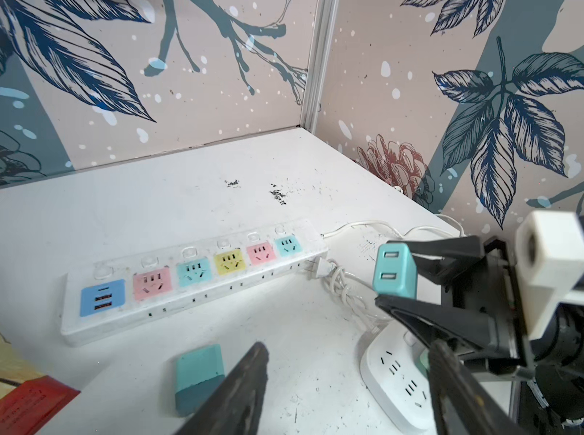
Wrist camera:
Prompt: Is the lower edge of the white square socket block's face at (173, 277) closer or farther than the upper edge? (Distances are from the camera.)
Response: closer

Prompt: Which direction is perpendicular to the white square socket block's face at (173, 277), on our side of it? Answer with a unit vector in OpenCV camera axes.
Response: x=0.13, y=-0.74, z=-0.66

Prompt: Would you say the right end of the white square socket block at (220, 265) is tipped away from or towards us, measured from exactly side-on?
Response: away from us

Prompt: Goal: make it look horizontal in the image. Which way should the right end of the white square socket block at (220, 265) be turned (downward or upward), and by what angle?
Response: turn it downward by 17°

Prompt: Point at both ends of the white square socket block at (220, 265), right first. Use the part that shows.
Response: (324, 234) and (57, 313)

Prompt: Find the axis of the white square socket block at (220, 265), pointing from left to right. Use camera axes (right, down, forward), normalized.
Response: x=0.90, y=-0.20, z=0.40

